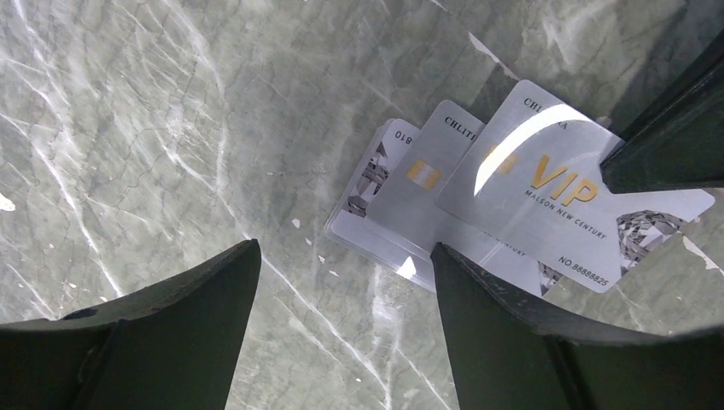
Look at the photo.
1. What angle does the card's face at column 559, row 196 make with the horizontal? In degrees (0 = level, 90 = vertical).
3 degrees
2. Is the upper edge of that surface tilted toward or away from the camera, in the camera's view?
toward
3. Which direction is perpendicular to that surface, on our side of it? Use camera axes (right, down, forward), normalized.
[-0.10, 0.41, -0.91]
